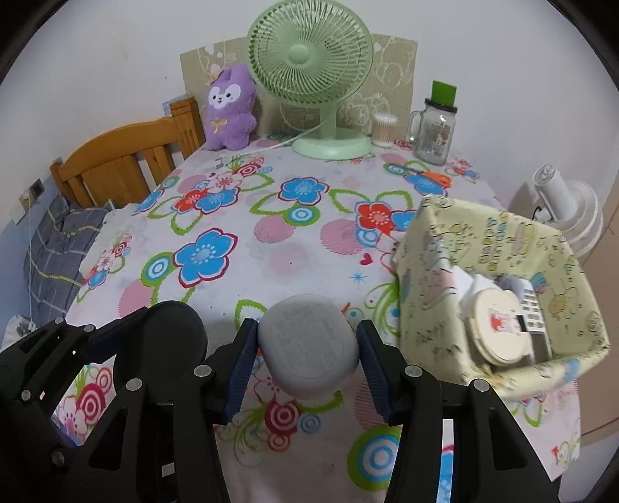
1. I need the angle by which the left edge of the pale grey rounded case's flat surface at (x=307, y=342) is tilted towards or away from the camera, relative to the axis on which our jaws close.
4 degrees away
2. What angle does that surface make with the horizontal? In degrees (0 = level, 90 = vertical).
5 degrees
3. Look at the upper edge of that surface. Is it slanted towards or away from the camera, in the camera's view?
Away
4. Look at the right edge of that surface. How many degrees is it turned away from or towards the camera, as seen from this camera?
4 degrees towards
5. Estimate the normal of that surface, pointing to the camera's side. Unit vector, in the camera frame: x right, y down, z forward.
[-0.06, -0.62, -0.78]
